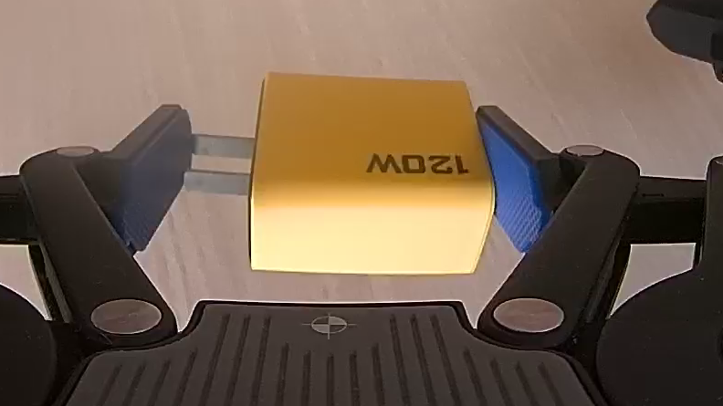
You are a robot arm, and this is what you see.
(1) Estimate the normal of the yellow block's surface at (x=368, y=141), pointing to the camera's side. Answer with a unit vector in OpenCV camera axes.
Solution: [0.07, -0.59, -0.80]
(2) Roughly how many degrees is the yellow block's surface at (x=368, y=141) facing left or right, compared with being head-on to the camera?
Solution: 5 degrees right
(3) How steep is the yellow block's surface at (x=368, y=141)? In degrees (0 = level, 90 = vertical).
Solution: 13 degrees
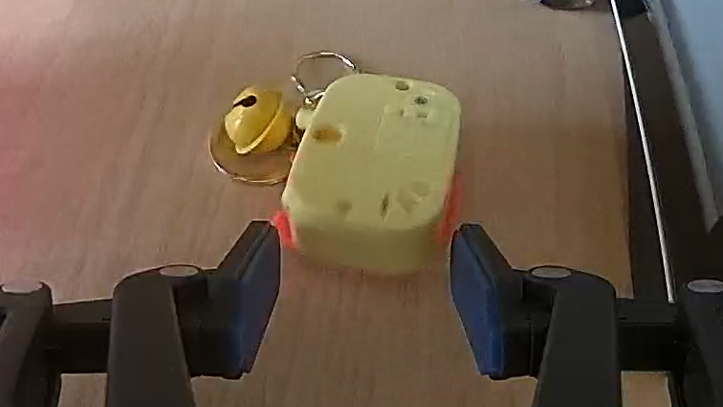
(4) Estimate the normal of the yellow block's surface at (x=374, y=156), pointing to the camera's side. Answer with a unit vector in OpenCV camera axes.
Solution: [0.00, -0.59, -0.81]
